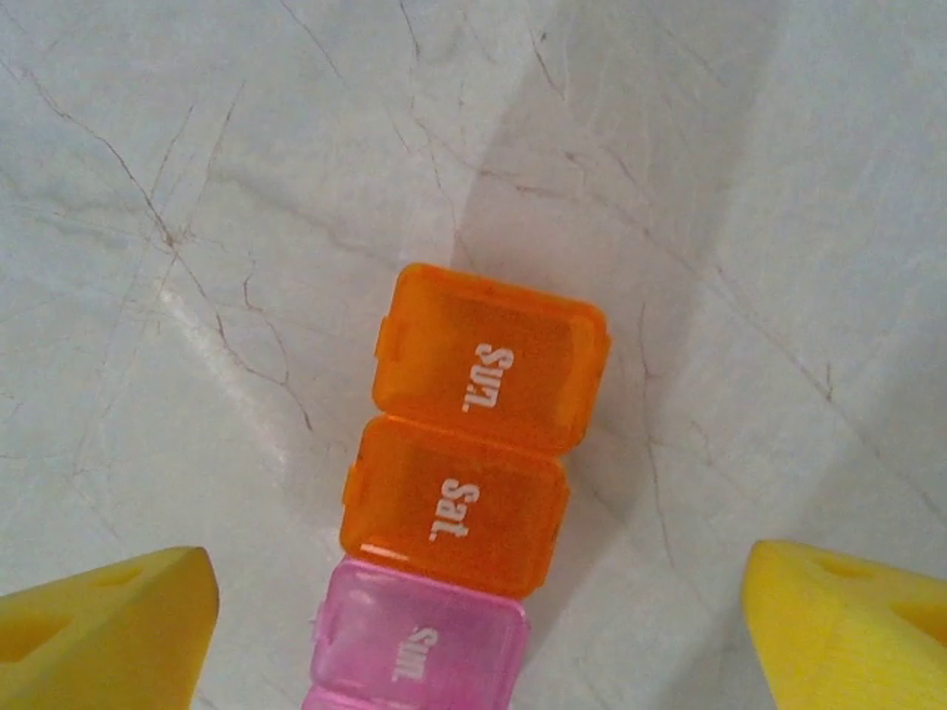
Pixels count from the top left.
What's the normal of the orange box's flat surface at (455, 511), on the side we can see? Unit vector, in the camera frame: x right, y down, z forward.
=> x=-0.03, y=0.09, z=-1.00
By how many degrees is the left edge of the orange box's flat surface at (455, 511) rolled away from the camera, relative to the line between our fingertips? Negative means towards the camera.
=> 2
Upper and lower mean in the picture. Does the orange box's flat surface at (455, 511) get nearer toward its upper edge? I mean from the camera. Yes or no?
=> yes
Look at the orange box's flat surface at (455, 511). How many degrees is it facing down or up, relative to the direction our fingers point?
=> up by 21°
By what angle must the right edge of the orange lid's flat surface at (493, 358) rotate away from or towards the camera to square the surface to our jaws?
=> turn it away from the camera by 2°
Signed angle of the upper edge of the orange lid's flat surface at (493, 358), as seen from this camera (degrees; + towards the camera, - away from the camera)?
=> 6
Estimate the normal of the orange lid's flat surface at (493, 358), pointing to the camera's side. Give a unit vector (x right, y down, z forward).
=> x=-0.03, y=0.10, z=-0.99
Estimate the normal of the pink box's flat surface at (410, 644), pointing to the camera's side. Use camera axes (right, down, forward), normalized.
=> x=-0.02, y=0.11, z=-0.99
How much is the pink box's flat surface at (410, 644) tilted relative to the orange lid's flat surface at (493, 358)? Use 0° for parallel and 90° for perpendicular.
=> 1°
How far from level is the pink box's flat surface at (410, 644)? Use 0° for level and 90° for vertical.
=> 1°
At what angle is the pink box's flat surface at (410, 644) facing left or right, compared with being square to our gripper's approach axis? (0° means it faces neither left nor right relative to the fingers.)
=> left by 2°
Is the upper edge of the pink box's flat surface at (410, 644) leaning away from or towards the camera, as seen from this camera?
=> towards
